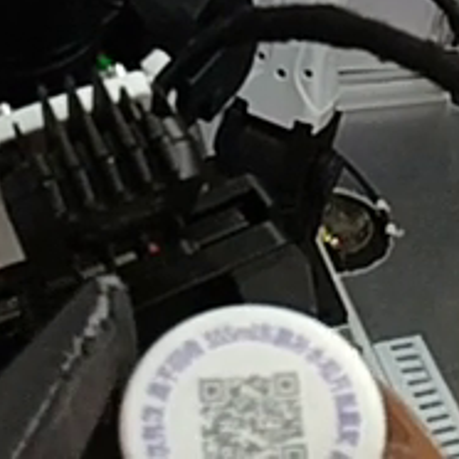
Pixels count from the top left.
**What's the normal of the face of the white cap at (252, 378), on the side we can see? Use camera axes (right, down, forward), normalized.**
x=-0.14, y=-0.44, z=-0.89

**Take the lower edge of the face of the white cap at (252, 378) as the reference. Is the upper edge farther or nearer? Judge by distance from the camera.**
Farther

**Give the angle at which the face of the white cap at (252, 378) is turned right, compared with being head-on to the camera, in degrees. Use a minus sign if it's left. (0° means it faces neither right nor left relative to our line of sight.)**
-7

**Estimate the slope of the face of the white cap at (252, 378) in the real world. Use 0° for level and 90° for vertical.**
21 degrees

